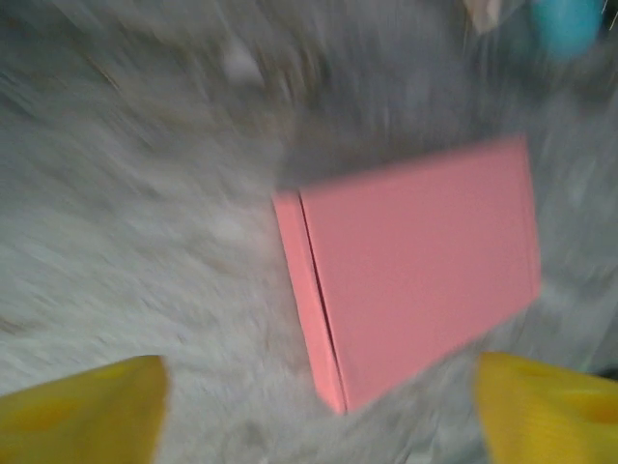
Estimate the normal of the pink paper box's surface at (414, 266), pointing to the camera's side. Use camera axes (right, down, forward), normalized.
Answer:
[0.48, 0.06, -0.88]
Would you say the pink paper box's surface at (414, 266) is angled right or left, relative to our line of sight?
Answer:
Right
